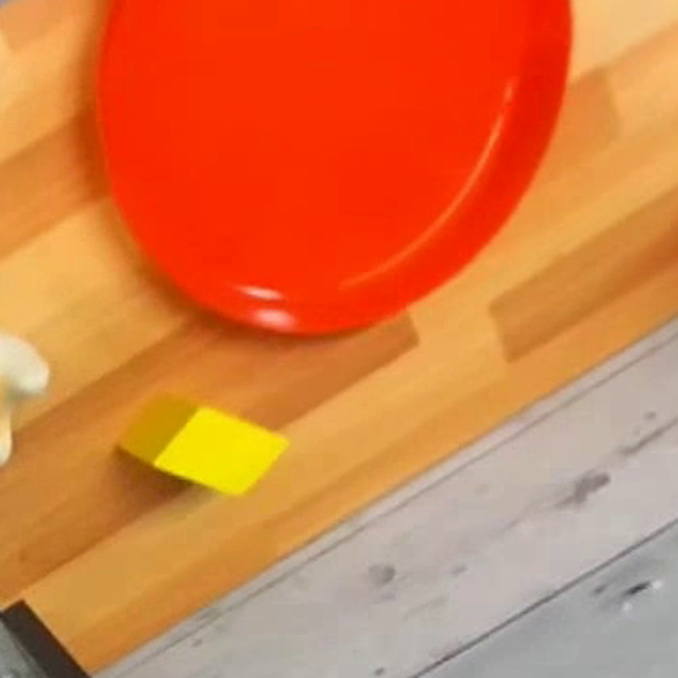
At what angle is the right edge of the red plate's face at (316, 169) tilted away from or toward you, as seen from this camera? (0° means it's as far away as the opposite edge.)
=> 25 deg away from me.
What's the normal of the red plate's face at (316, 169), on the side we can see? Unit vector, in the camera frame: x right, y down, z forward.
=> x=0.44, y=0.14, z=-0.89
